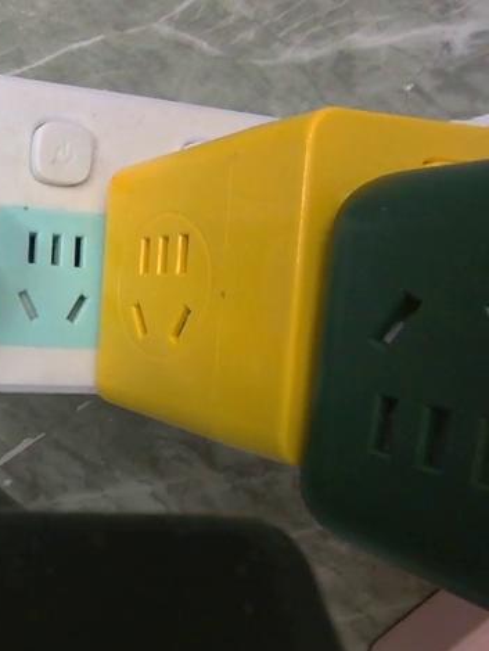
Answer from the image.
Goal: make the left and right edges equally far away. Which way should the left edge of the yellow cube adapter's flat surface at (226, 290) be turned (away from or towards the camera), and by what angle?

turn it towards the camera by 48 degrees

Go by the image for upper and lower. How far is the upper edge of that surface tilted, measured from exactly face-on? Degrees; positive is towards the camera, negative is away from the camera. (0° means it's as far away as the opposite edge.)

-7

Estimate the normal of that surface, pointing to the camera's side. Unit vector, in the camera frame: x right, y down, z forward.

(-0.73, -0.06, -0.68)

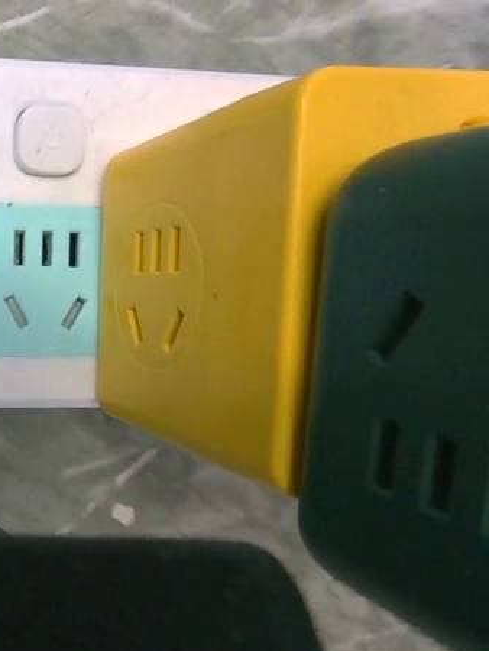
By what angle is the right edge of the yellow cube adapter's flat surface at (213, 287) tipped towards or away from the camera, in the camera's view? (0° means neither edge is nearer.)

towards by 55 degrees

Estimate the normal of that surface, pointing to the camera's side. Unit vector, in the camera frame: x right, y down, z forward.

(-0.79, 0.02, -0.61)

